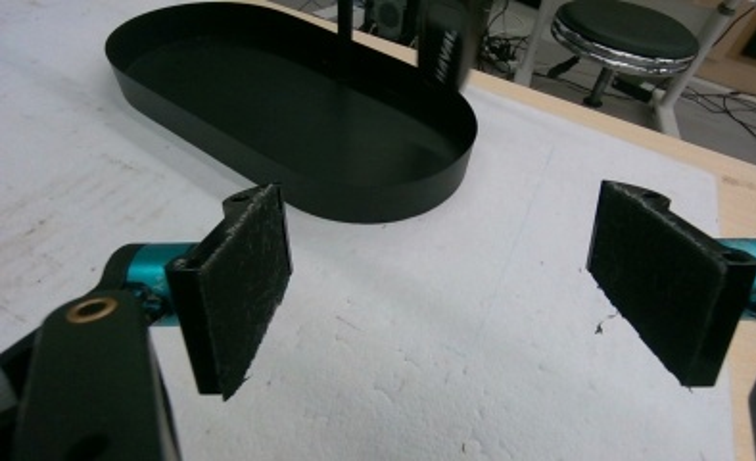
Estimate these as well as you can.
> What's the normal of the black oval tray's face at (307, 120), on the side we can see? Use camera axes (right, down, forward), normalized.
[0.06, -0.67, -0.74]
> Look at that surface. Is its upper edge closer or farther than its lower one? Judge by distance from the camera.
Farther
